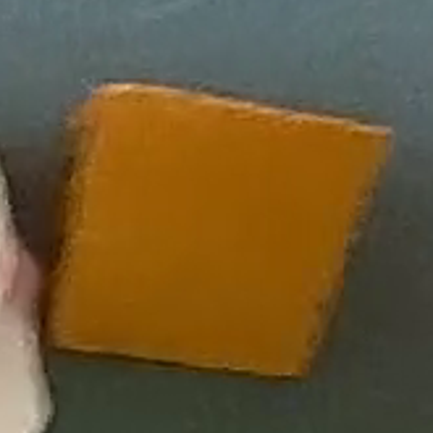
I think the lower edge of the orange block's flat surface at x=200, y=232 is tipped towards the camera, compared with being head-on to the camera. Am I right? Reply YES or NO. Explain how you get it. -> Normal (right, down, forward): [0.00, 0.72, -0.70]
Result: NO
